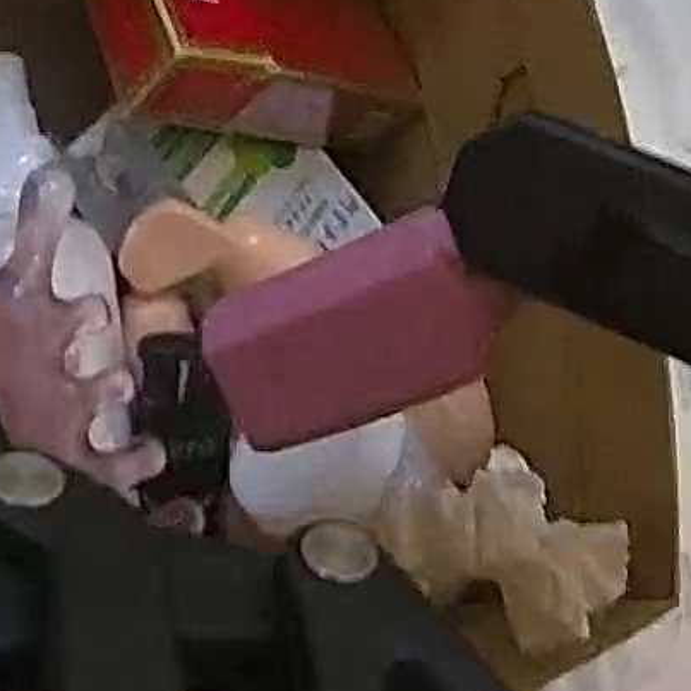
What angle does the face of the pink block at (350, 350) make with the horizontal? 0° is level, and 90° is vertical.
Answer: 64°
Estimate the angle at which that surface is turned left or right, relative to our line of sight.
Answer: 15° left
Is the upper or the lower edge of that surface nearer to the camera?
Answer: the upper edge
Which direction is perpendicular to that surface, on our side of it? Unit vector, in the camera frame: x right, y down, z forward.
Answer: [-0.23, 0.48, -0.84]
